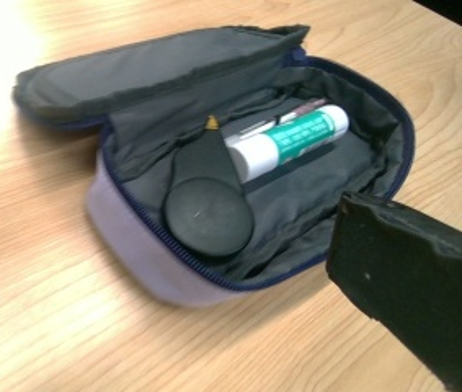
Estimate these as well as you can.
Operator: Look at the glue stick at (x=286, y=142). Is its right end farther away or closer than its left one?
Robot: farther away
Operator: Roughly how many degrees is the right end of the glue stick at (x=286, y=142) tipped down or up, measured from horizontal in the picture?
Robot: 23° up
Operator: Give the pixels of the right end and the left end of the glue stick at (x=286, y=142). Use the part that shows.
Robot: (x=347, y=116) and (x=233, y=164)
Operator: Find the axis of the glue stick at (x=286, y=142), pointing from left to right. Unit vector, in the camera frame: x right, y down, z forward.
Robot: x=0.72, y=-0.35, z=0.60
